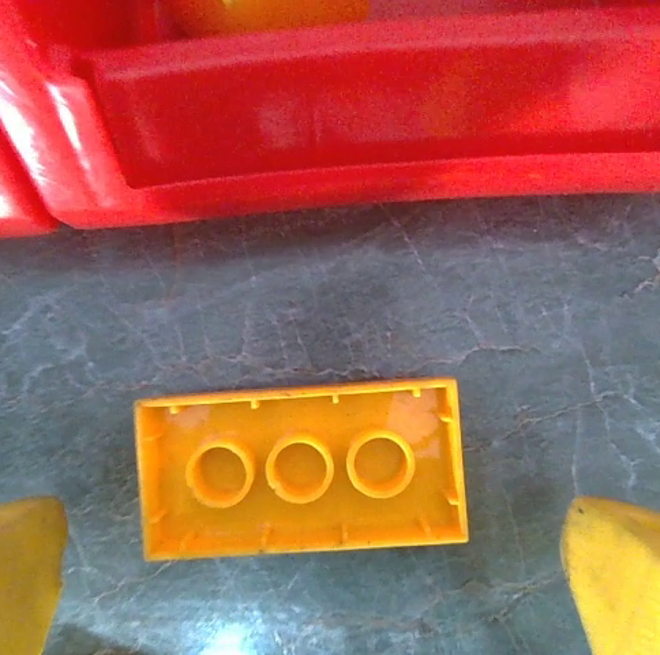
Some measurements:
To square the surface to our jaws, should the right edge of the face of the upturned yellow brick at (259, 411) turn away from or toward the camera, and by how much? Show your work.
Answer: Normal (right, down, forward): [0.01, -0.02, -1.00]
Line between the fingertips: [1.00, 0.00, 0.03]
Result: turn it 1° away from the camera
